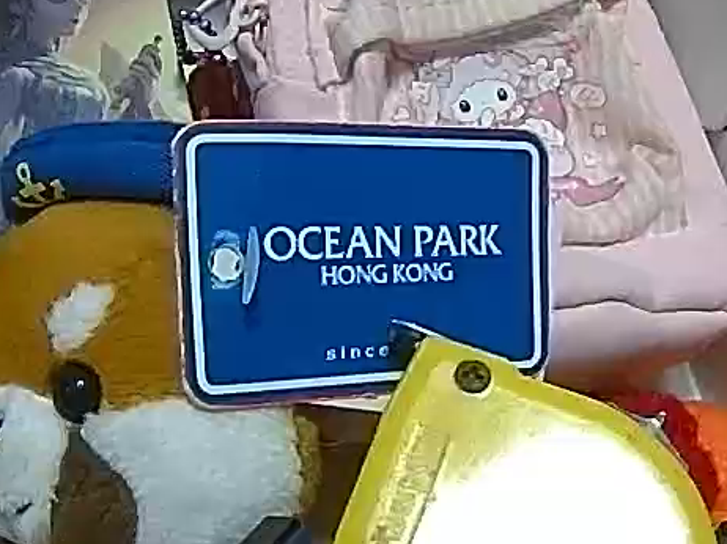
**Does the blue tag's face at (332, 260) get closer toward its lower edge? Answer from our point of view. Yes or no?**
yes

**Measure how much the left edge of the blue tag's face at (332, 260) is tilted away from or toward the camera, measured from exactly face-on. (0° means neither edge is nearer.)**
24° toward

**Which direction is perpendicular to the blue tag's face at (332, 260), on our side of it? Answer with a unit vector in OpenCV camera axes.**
(0.42, -0.16, -0.89)

